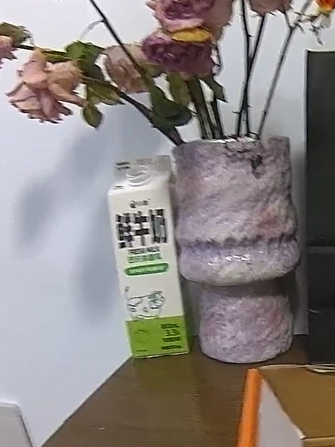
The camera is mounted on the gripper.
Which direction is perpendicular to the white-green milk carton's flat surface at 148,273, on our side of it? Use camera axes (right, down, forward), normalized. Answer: [-0.18, 0.11, -0.98]
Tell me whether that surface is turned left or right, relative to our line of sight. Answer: Left
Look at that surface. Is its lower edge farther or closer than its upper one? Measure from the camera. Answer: Farther
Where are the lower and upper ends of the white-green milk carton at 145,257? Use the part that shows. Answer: 162,356 and 134,158
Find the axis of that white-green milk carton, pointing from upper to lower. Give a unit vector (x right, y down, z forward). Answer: [0.14, 0.99, 0.08]
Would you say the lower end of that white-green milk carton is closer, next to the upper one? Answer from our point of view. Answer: No
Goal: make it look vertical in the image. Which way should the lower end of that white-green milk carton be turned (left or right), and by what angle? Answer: Turn it 8 deg left
